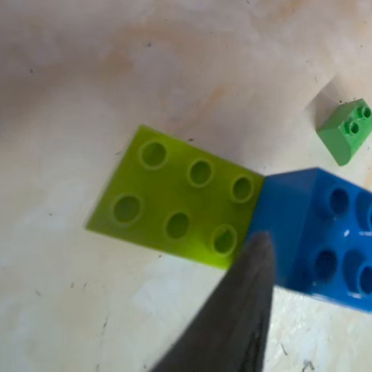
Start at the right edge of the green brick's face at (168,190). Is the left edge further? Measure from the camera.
No.

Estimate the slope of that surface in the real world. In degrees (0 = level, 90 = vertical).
4°.

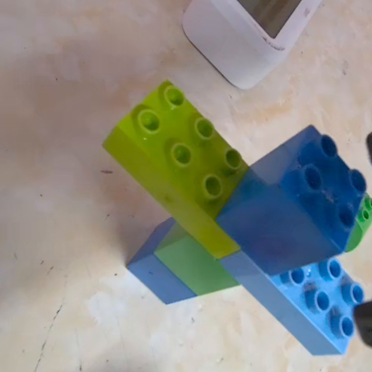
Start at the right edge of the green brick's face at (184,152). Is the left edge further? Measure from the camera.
No.

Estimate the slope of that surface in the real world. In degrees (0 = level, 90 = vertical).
14°.

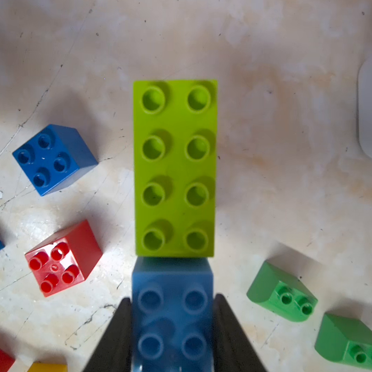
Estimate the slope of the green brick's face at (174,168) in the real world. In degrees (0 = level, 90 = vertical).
3°.

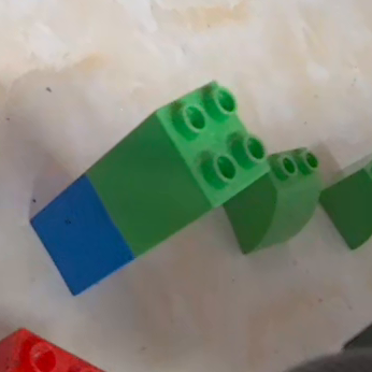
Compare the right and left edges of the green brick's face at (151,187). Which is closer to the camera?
The right edge.

